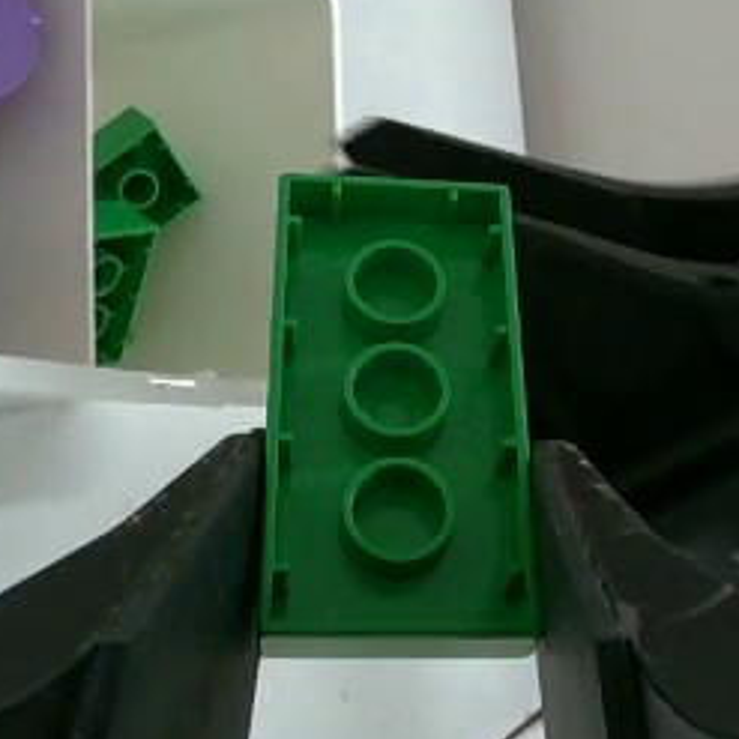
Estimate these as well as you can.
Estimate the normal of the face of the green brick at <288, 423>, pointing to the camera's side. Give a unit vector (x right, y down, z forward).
(0.04, -0.51, -0.86)
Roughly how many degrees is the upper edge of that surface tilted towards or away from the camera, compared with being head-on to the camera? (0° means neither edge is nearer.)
28 degrees away
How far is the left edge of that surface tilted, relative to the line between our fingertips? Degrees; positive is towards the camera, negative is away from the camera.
7
